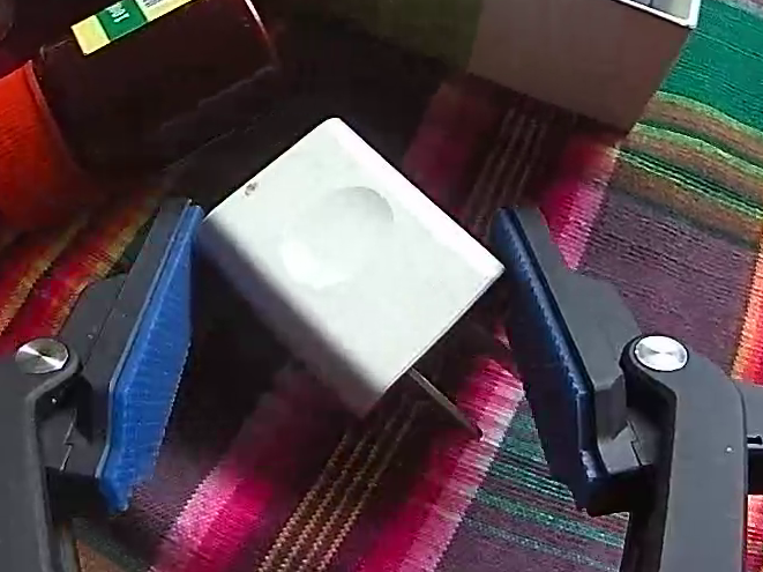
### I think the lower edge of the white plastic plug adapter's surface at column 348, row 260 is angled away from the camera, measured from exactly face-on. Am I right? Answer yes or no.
No

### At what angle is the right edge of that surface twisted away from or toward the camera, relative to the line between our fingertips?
1 deg toward the camera

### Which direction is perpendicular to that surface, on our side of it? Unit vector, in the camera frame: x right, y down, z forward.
x=0.04, y=-0.28, z=-0.96

